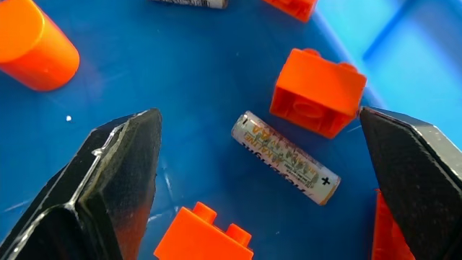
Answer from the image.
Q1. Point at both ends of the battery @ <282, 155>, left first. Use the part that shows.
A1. <237, 120> and <332, 194>

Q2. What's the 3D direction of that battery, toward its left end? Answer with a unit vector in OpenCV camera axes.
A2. [-0.76, -0.61, 0.25]

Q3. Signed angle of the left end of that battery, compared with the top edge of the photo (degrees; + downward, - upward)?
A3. -38

